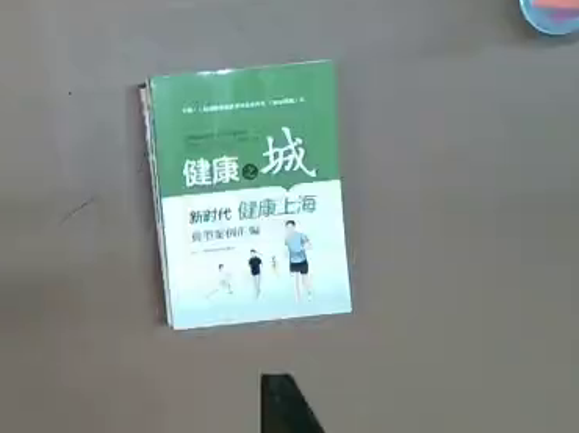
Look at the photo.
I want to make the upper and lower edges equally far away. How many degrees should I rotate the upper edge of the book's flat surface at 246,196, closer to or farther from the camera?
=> Turn it 7 deg farther from the camera.
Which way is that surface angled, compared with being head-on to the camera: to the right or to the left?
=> Right.
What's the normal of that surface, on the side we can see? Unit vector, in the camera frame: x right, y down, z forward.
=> [0.31, 0.15, -0.94]
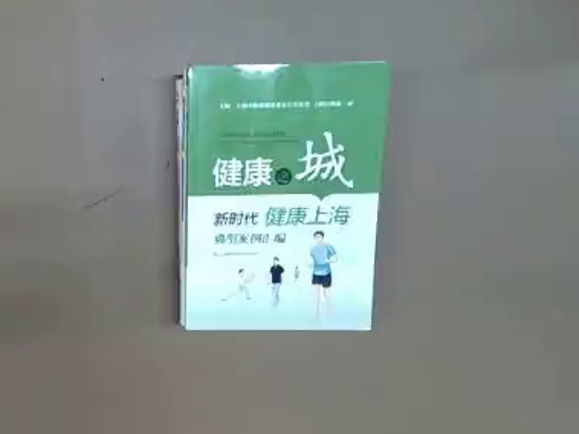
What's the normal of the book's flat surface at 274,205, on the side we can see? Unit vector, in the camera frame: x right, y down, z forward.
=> [0.28, 0.14, -0.95]
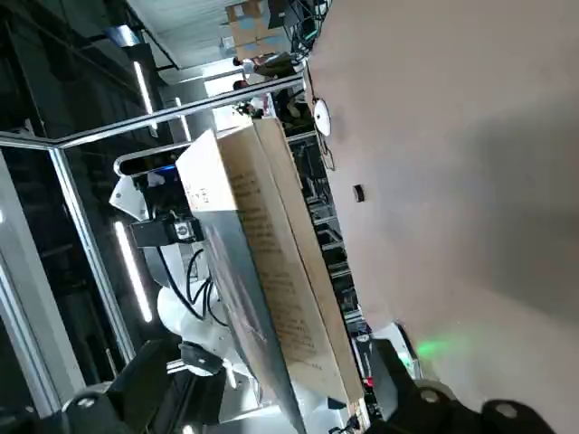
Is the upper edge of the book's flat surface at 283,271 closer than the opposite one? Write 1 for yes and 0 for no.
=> 1
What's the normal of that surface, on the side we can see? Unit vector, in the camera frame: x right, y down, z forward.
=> [-0.65, 0.35, -0.67]
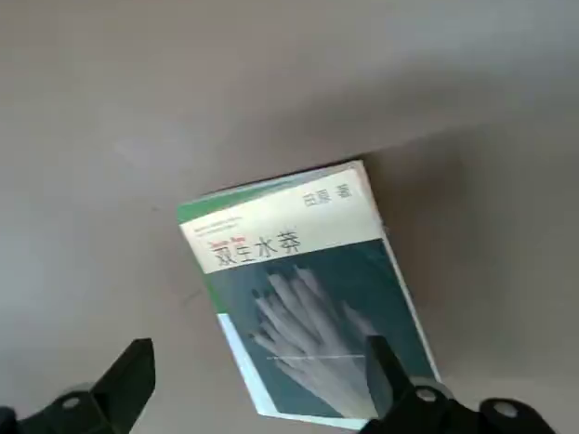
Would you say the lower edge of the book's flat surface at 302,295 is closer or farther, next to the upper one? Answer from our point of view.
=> Farther.
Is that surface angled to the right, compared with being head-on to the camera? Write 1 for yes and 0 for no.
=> 0
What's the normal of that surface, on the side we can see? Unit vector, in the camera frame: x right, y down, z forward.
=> [-0.43, 0.39, -0.82]
